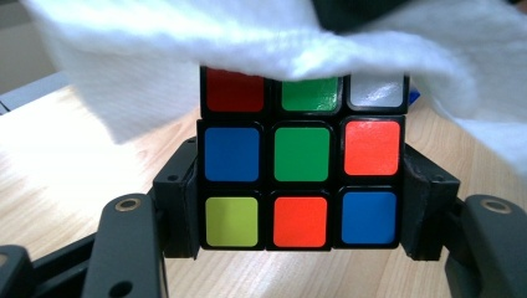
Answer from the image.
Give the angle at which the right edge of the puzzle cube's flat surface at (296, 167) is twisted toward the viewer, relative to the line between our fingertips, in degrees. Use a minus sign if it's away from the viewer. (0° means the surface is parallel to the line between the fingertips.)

2

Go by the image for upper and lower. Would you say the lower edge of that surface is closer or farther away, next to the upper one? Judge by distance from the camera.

farther away

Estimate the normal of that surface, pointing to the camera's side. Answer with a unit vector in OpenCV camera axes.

x=-0.03, y=0.11, z=-0.99

